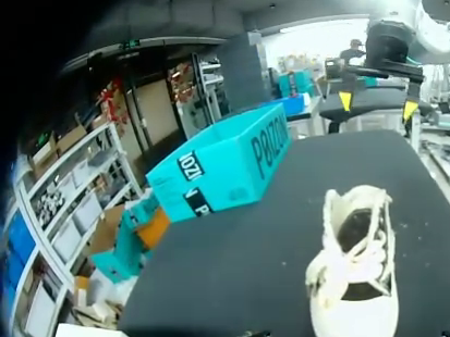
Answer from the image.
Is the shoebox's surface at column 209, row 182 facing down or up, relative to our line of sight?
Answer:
down
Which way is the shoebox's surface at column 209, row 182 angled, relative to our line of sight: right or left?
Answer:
left
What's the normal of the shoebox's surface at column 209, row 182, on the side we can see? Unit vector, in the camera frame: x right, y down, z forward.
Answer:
(-0.37, 0.42, -0.83)
